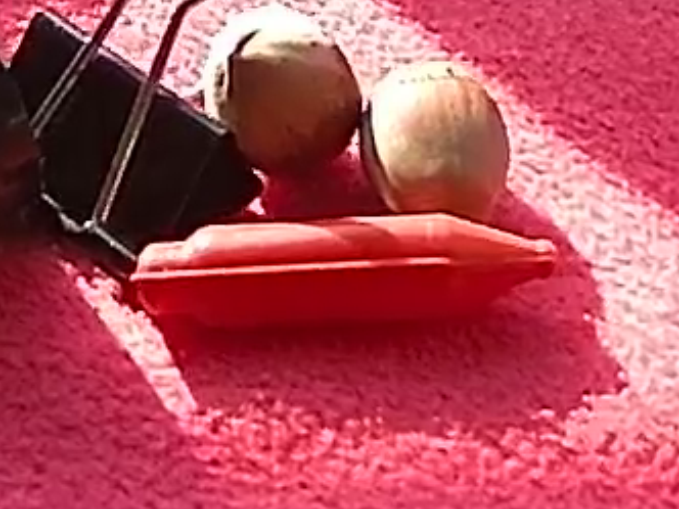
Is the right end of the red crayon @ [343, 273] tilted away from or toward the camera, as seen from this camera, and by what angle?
3° away
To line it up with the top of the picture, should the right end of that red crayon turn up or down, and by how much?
Turn it 4° down
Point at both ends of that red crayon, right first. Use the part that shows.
[557, 257] and [129, 286]
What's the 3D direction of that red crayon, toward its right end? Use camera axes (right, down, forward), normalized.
x=1.00, y=-0.07, z=0.05
